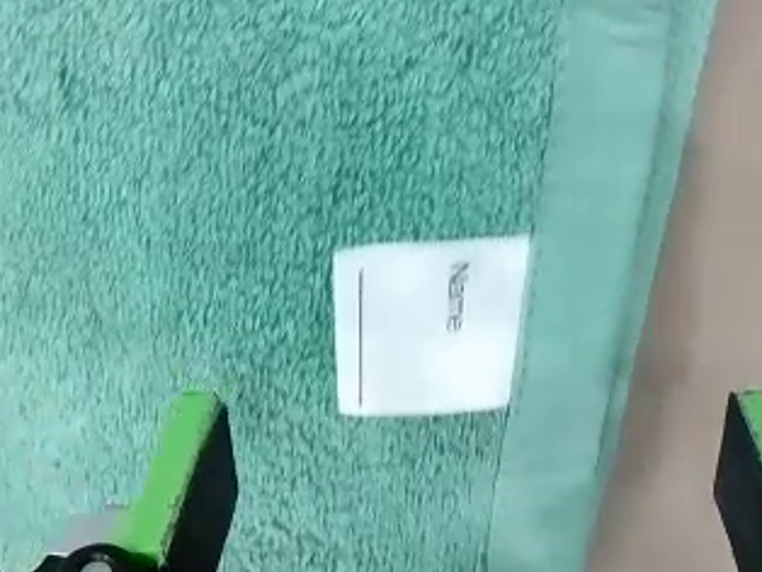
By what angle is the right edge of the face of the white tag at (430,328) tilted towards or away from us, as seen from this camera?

7 degrees towards

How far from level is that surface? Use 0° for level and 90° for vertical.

1 degree

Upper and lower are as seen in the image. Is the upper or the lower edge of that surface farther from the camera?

lower

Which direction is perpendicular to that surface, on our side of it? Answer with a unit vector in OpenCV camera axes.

x=-0.15, y=0.49, z=-0.86

